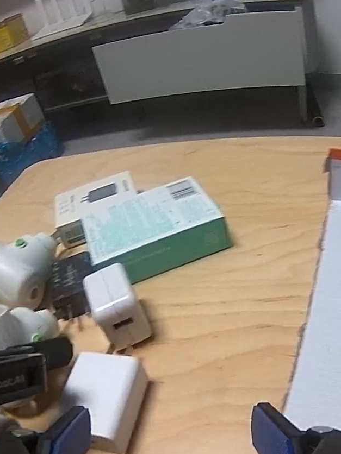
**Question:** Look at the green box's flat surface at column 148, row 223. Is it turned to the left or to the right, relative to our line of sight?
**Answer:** Left

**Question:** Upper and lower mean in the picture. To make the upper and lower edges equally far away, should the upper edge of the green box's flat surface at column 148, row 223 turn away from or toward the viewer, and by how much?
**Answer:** Turn it 53° toward the viewer

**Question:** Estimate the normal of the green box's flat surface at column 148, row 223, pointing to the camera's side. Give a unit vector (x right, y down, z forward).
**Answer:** [-0.21, -0.77, -0.60]

